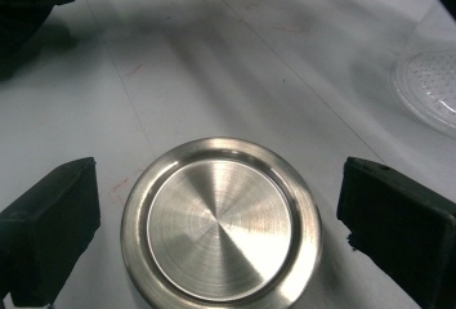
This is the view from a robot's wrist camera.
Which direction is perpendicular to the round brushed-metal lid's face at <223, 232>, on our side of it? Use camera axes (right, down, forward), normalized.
(-0.04, -0.51, -0.86)

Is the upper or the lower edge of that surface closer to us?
lower

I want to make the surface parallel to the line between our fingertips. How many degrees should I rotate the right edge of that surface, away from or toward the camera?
turn it away from the camera by 9 degrees

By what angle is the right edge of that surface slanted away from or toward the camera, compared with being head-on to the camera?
toward by 3 degrees

